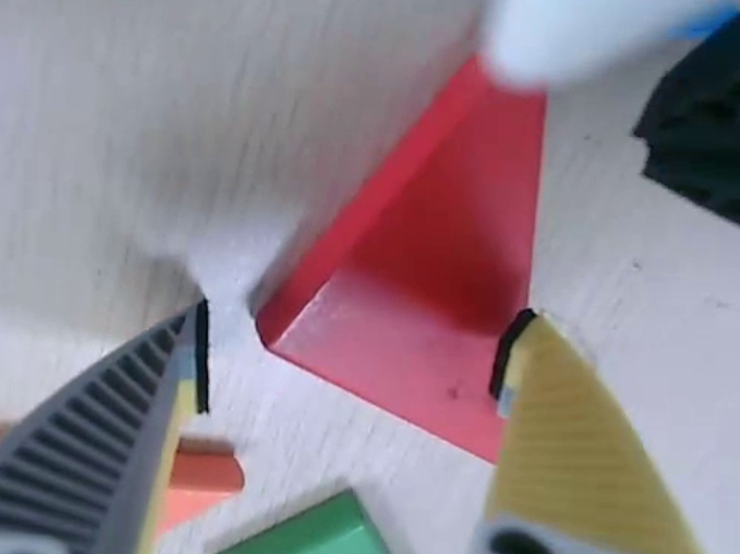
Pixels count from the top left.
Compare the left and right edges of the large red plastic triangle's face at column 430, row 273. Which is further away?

Right

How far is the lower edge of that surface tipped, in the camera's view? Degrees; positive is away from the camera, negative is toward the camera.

33

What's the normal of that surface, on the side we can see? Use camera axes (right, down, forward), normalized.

[0.38, 0.49, -0.78]

